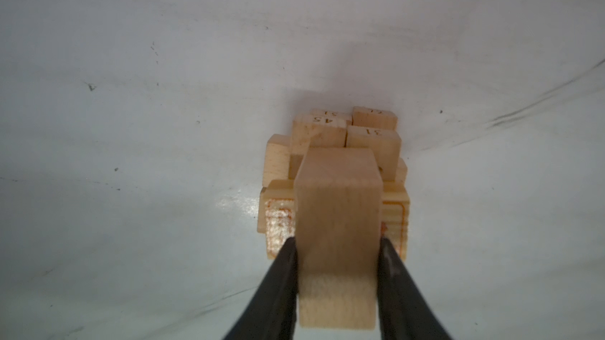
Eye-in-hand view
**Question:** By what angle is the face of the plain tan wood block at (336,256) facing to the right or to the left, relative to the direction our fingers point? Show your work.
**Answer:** Normal (right, down, forward): (-0.14, 0.42, -0.90)
Fingers: (0.10, -0.63, 0.77)
Result: left by 1 degree

